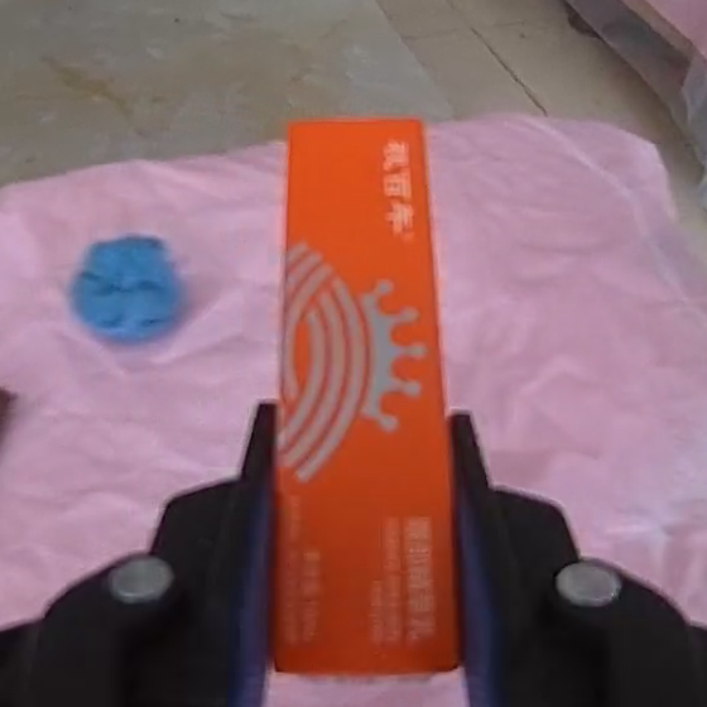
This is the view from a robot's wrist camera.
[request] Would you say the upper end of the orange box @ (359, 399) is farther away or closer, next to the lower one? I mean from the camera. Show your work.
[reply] Ends: upper (355, 120); lower (363, 676)
Axis, lower to upper (right, down, forward): [-0.01, -0.91, 0.41]
Result: farther away
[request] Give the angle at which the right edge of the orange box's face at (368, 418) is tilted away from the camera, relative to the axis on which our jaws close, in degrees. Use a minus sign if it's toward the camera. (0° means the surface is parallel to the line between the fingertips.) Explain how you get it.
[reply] Normal (right, down, forward): [-0.05, -0.41, -0.91]
Line between the fingertips: [1.00, 0.01, 0.01]
Result: -3
